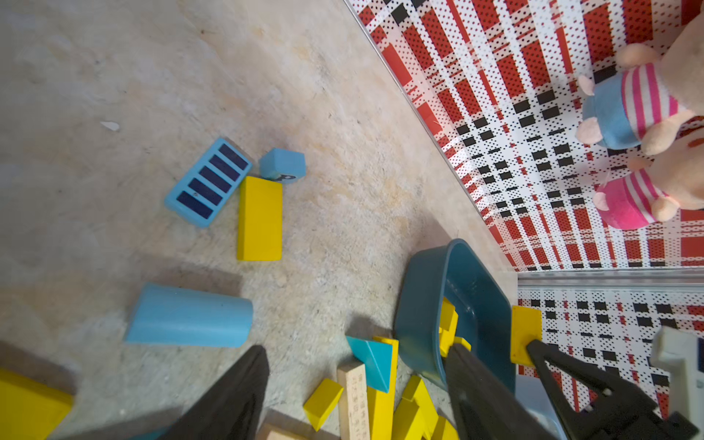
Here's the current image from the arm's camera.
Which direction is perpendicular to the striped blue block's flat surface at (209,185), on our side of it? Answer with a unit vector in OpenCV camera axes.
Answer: x=0.69, y=-0.16, z=-0.71
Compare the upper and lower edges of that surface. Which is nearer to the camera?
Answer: Lower
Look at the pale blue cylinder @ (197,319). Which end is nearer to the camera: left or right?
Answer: Left
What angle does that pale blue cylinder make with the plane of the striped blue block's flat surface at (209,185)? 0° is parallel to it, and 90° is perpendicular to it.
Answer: 0°
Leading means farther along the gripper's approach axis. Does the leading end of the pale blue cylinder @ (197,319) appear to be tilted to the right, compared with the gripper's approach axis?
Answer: Yes
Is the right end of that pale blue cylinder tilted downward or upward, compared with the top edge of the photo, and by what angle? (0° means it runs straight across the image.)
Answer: Down by 4°
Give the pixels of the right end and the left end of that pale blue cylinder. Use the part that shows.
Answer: (251,323) and (132,315)
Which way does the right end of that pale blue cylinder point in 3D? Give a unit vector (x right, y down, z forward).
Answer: x=0.72, y=0.31, z=0.62
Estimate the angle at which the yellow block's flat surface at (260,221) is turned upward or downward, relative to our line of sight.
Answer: Up by 10°
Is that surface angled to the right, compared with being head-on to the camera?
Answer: Yes
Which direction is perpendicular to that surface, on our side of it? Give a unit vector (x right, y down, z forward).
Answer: x=0.68, y=-0.16, z=-0.72
